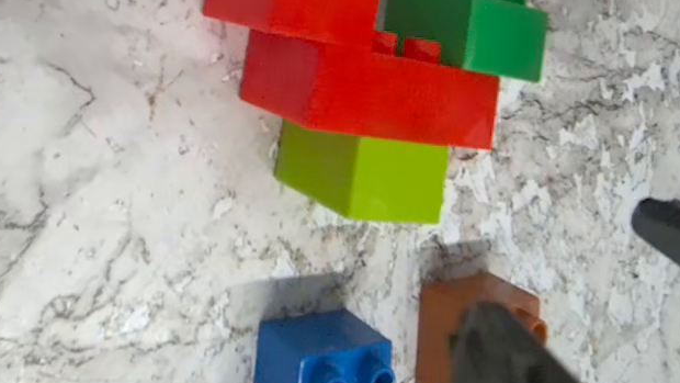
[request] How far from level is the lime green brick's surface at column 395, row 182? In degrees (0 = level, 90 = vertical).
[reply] 5°
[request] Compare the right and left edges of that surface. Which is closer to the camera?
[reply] the left edge
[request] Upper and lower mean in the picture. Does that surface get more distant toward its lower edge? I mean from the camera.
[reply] yes
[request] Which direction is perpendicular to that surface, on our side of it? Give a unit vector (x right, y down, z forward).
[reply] x=0.59, y=0.36, z=-0.72
